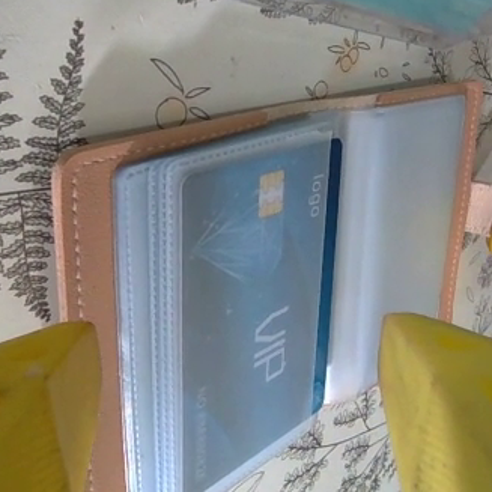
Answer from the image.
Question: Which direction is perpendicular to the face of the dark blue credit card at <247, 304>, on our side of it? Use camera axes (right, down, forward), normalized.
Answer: (0.68, 0.32, -0.66)

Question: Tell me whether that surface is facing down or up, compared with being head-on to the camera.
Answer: down

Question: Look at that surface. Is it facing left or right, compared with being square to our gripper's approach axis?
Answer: right

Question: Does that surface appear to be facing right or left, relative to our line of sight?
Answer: right

